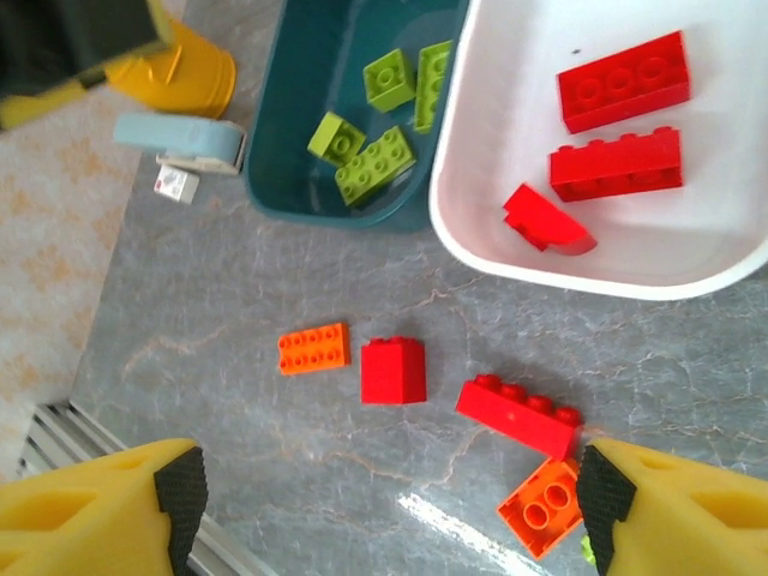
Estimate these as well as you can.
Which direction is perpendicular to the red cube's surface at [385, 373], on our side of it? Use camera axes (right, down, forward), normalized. [-0.55, -0.16, -0.82]
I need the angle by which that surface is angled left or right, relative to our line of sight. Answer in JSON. {"direction": "left", "degrees": 33}
